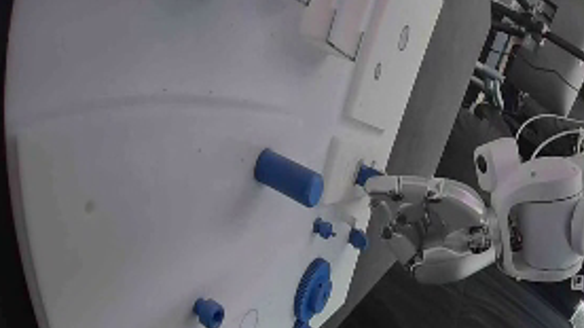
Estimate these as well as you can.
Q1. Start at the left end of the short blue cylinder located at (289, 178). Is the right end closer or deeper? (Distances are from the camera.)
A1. Closer

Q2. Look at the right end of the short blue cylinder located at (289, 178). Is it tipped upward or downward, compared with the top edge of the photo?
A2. Down

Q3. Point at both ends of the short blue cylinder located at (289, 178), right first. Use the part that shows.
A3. (321, 195) and (257, 162)

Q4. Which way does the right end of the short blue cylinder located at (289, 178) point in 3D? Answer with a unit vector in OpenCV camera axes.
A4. [0.78, 0.32, -0.54]

